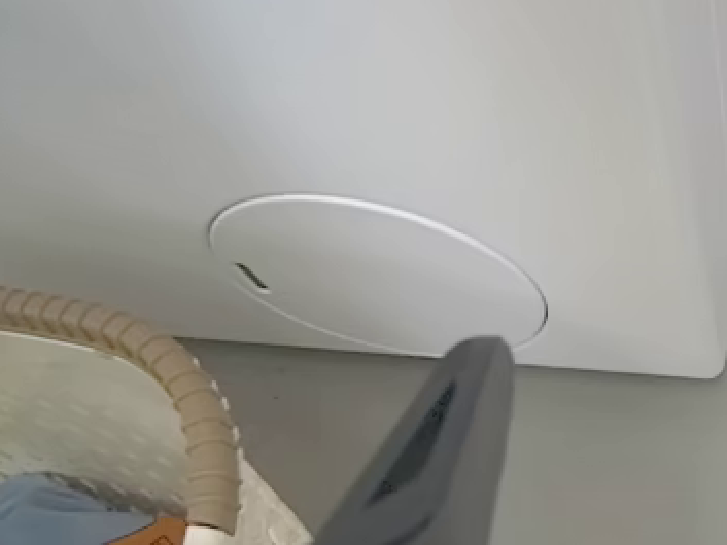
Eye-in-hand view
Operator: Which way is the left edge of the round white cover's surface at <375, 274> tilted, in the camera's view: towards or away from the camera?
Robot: away
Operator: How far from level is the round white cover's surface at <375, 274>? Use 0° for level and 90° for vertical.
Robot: 89°
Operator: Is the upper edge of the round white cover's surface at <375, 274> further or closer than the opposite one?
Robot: closer
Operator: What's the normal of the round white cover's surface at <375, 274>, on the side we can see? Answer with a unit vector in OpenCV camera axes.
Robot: [-0.28, 0.87, -0.41]
